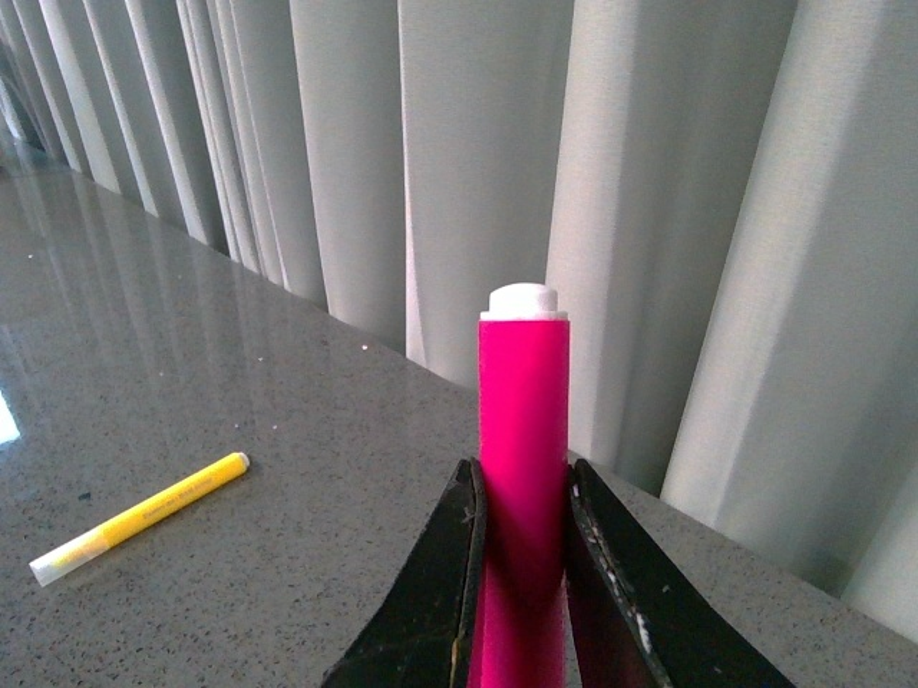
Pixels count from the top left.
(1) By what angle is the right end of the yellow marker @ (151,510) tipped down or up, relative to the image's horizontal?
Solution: up by 30°
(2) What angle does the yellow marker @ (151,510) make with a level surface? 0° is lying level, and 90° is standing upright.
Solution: 0°
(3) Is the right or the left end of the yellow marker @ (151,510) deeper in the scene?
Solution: the right end
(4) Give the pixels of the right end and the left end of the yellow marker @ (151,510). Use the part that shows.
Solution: (246,456) and (35,576)
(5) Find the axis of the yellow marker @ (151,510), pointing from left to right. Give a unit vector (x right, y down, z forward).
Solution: (0.64, -0.37, 0.68)
